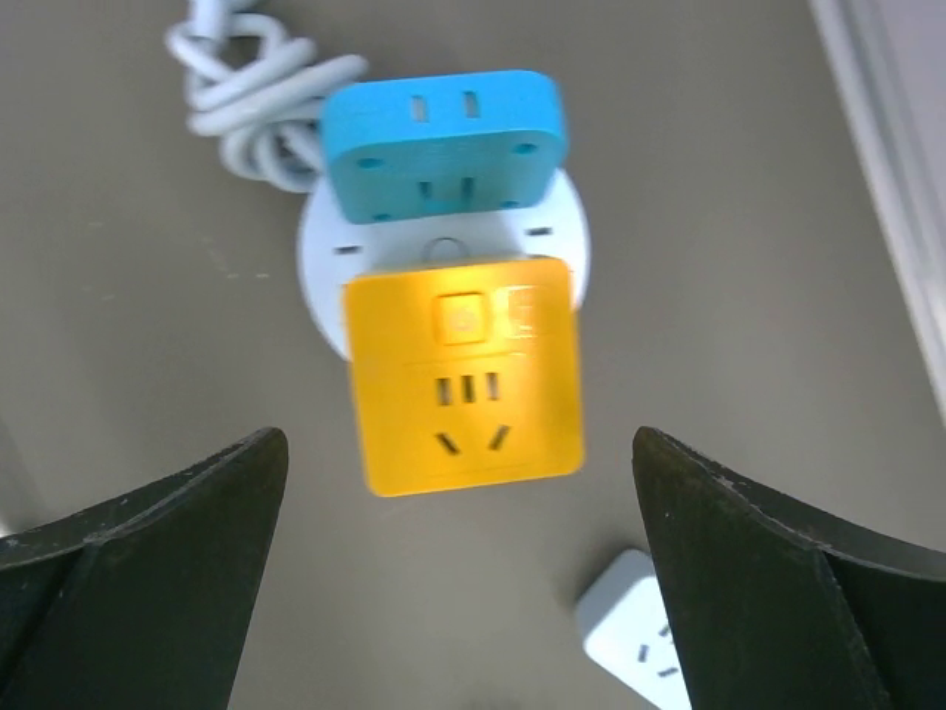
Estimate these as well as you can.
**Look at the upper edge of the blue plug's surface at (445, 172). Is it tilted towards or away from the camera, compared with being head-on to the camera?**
towards

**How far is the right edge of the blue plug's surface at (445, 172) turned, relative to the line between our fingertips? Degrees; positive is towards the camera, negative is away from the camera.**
-7

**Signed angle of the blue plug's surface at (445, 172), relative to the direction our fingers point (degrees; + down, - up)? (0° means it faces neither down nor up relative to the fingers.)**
33

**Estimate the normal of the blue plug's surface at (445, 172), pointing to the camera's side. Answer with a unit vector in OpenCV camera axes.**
[0.12, 0.98, -0.14]

